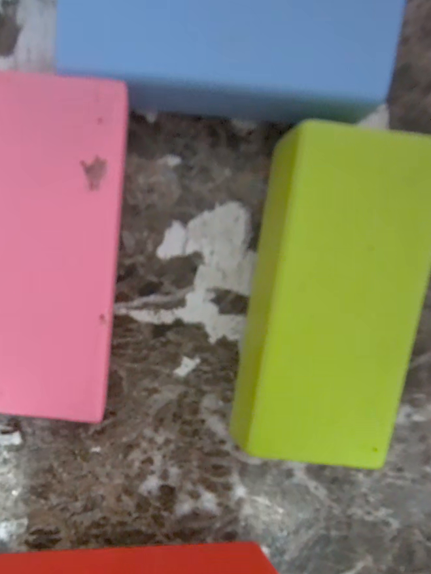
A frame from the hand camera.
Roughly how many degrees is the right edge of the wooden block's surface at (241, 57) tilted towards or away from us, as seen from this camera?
14° away from us.
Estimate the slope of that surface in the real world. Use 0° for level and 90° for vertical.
1°.
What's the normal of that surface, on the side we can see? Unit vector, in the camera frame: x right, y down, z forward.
x=0.20, y=0.01, z=-0.98
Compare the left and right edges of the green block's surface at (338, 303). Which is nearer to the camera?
The left edge.
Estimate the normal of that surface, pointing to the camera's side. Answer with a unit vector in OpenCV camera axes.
x=0.21, y=0.00, z=-0.98
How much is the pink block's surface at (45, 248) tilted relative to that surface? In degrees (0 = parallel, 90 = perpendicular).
1°.
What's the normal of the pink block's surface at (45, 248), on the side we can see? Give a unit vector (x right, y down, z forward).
x=0.18, y=0.00, z=-0.98
